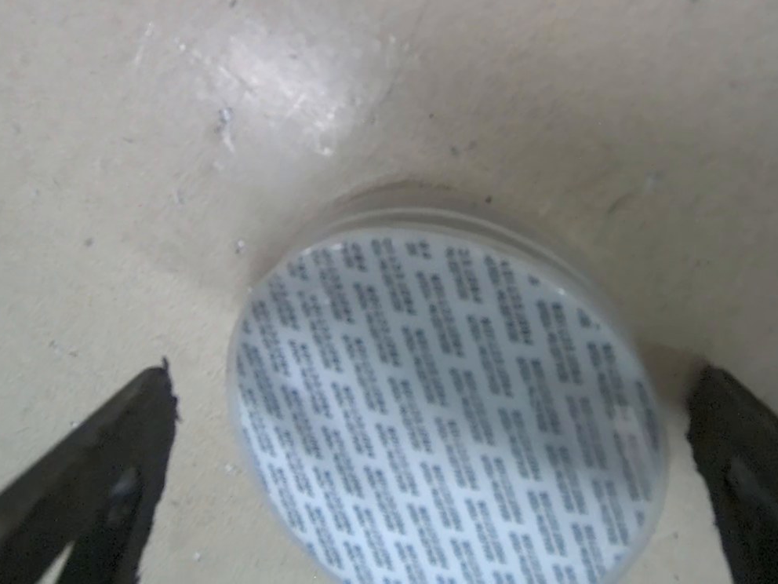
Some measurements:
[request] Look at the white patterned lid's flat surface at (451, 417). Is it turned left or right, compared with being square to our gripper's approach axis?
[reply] Left.
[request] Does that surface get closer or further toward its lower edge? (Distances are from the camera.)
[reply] Further.
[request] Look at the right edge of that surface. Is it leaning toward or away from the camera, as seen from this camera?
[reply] Toward.
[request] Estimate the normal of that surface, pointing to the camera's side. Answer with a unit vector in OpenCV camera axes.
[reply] [-0.25, 0.57, -0.78]
